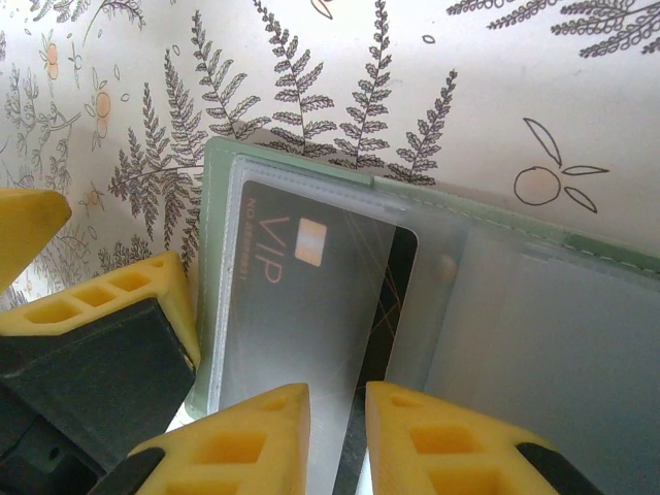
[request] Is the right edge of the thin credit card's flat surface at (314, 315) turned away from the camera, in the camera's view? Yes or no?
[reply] No
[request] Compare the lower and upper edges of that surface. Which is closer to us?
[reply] Upper
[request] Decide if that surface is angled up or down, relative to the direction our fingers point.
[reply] Up
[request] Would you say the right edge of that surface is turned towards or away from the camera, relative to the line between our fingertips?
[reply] Towards
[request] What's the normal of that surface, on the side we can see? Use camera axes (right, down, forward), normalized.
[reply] [-0.57, 0.11, -0.82]
